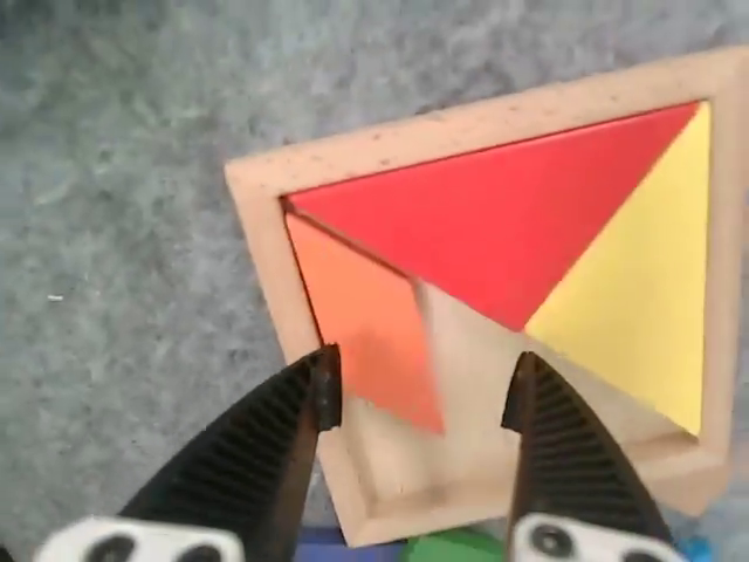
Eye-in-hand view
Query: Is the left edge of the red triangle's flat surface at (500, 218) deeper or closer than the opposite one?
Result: closer
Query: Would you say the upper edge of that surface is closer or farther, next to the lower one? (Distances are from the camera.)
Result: closer
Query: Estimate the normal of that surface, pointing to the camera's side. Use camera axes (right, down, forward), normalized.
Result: (0.11, 0.36, -0.93)
